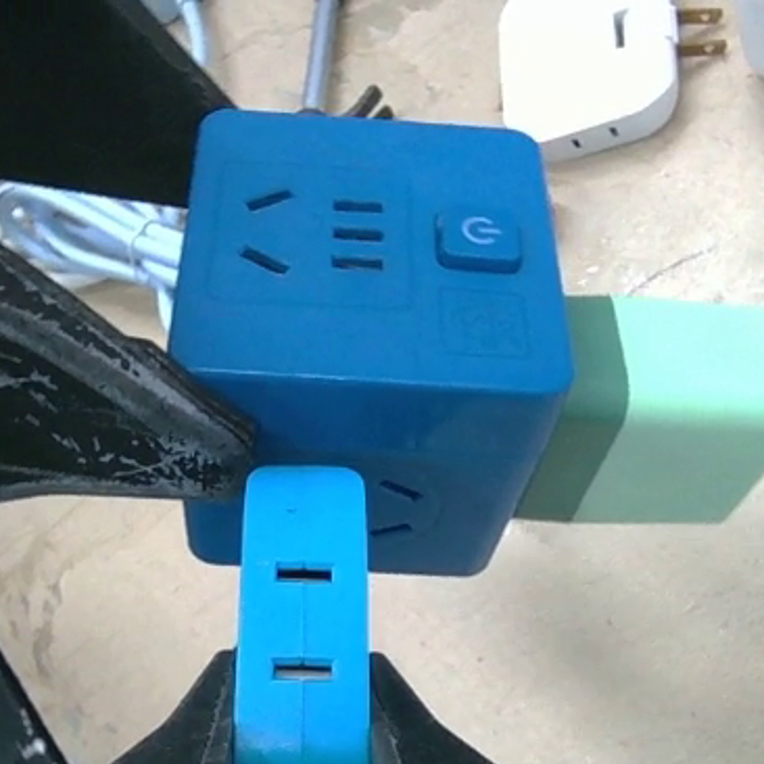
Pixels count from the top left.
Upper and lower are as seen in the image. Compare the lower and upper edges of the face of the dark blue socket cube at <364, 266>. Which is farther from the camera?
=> Upper
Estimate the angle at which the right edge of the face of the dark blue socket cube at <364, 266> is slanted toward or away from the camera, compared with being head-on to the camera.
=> 9 degrees away
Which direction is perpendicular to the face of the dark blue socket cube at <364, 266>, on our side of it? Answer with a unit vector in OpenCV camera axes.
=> [0.12, -0.61, -0.78]
